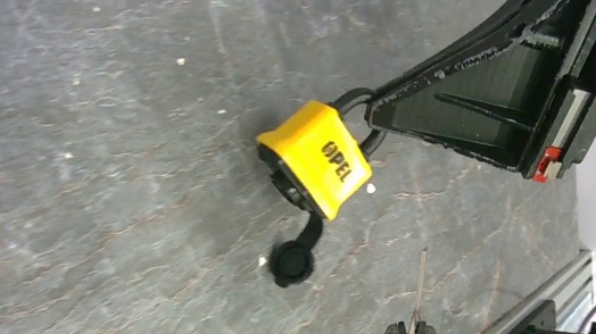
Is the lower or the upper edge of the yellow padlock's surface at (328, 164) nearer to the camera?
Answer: upper
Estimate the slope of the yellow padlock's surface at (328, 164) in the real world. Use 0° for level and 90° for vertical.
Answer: 20 deg
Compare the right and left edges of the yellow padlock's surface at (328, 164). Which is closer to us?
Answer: left
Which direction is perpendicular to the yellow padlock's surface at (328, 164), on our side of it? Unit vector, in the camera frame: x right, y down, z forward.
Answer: [0.47, 0.14, -0.87]
